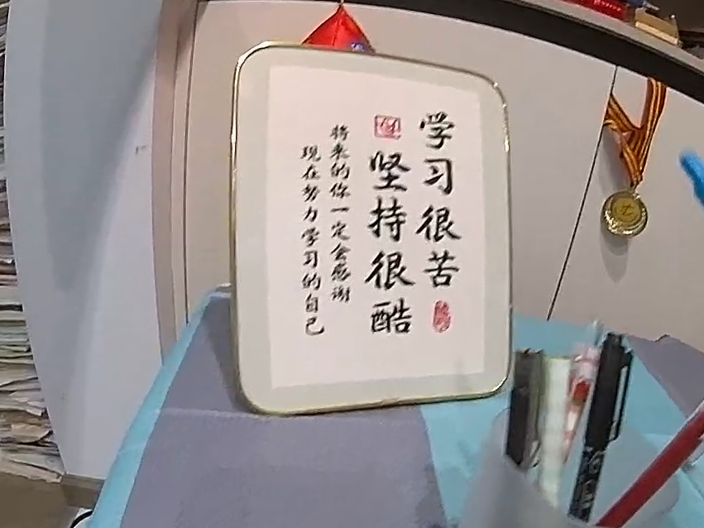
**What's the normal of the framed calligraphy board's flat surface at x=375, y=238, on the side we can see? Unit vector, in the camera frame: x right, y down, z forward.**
[0.30, -0.07, -0.95]

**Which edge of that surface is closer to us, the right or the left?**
The left edge.

